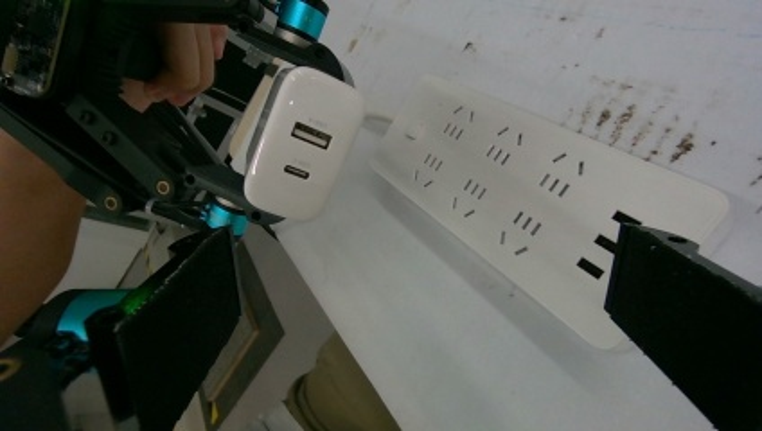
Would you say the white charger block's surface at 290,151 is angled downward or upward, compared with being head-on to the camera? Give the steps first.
Normal (right, down, forward): [0.20, 0.30, -0.93]
Result: Downward
